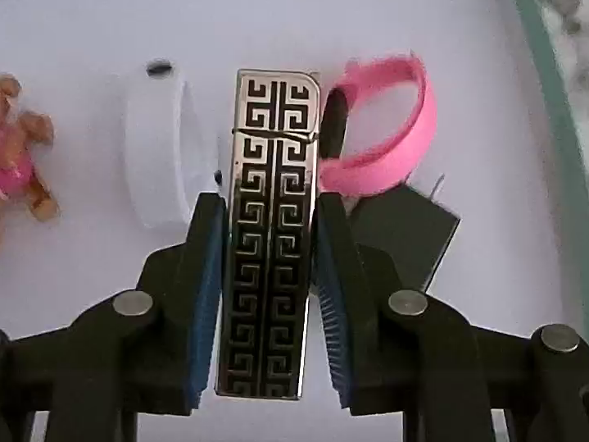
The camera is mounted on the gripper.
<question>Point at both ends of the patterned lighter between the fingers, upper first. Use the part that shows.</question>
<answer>282,70 and 254,399</answer>
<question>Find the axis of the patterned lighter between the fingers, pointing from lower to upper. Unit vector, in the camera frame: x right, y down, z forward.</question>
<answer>(0.08, -1.00, -0.03)</answer>
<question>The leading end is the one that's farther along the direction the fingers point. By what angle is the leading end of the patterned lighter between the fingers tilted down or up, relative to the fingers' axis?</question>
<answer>up by 61°</answer>
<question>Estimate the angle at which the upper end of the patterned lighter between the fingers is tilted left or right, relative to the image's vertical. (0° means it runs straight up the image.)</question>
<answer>right by 5°</answer>
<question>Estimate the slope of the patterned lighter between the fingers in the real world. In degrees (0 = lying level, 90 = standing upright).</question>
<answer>9°</answer>
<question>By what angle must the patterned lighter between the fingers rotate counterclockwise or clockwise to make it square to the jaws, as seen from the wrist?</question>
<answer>turn it counterclockwise by 5°</answer>
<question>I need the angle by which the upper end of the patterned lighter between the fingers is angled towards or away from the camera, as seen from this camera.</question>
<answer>towards the camera by 4°</answer>
